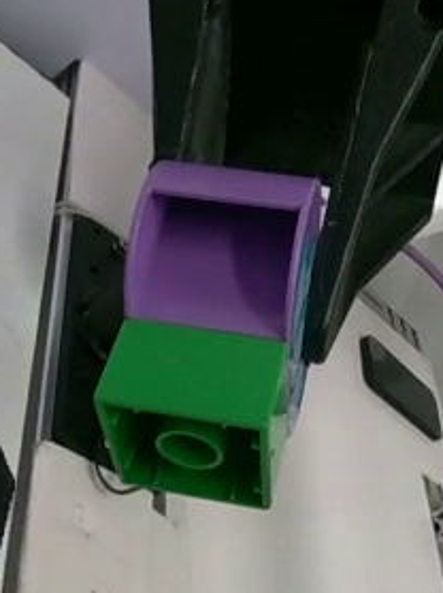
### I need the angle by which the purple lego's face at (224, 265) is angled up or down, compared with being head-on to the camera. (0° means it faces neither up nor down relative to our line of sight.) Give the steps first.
Normal (right, down, forward): (-0.14, -0.33, -0.93)
Result: 21° up.

